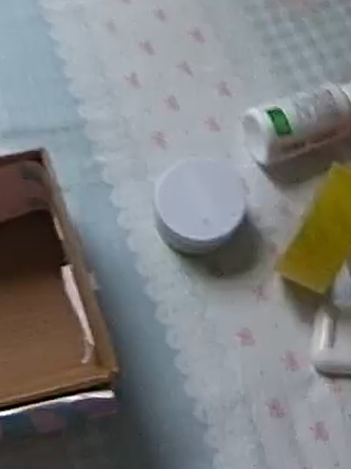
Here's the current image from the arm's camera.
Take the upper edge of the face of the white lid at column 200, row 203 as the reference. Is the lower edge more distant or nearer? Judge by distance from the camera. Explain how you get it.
Normal (right, down, forward): x=0.05, y=-0.29, z=-0.95
Result: Nearer
